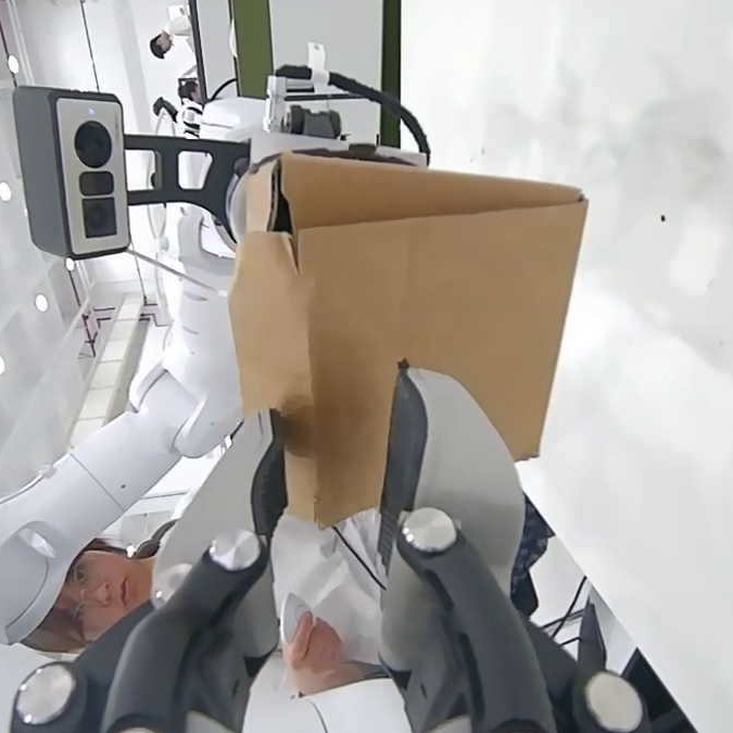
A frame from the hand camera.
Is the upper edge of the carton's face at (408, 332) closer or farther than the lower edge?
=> Closer
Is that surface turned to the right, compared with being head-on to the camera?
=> Yes
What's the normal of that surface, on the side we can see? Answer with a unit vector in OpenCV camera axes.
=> (0.43, 0.29, -0.85)
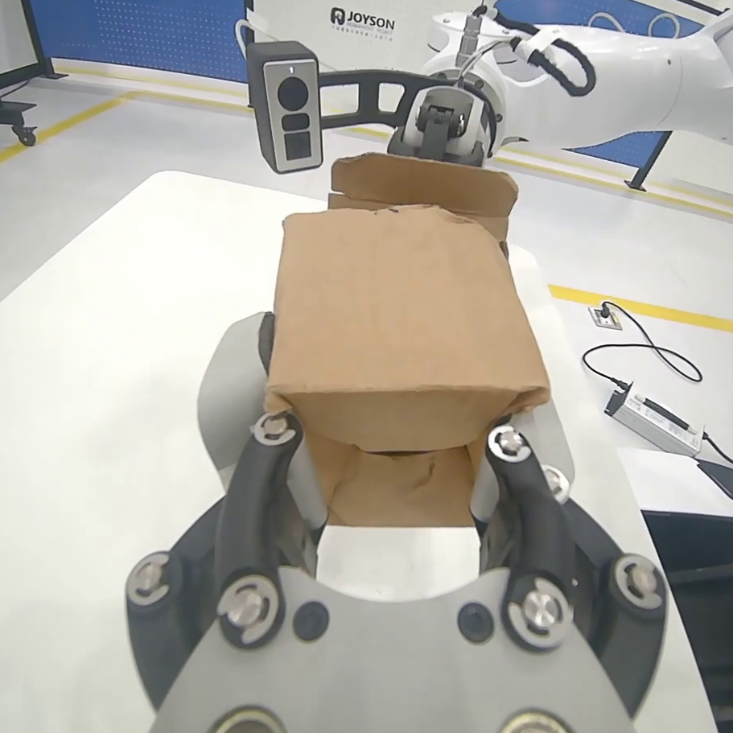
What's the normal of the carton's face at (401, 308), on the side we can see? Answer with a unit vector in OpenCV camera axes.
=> (-0.03, -0.54, -0.84)
